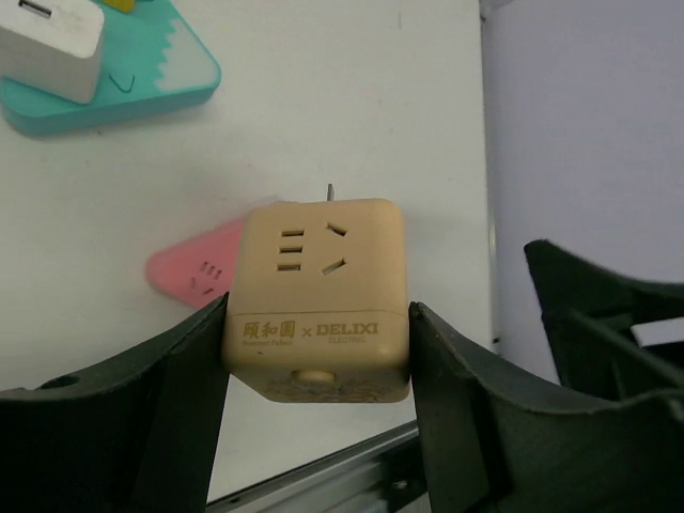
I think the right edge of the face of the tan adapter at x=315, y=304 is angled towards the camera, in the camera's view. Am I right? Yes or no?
Yes.

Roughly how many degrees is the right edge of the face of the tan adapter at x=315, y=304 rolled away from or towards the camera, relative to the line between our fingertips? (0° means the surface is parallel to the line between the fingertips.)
8 deg towards.

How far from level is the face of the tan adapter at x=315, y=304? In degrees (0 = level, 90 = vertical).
59 deg.

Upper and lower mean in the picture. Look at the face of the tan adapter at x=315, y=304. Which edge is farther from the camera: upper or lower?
Upper.

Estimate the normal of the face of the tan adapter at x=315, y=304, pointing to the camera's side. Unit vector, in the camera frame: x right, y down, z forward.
x=-0.14, y=-0.55, z=-0.83

